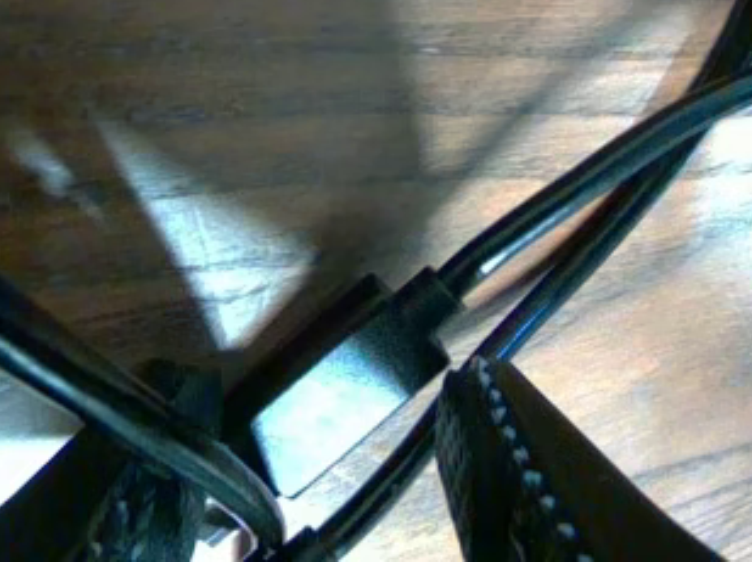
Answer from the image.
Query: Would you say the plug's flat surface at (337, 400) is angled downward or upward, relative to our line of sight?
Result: Down
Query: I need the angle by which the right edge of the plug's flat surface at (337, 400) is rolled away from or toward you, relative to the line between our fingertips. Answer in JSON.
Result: {"direction": "away", "degrees": 18}
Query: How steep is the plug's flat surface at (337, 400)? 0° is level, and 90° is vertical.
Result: 12°
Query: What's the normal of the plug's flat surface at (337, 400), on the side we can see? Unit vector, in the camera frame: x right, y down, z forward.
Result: [0.37, 0.47, -0.80]
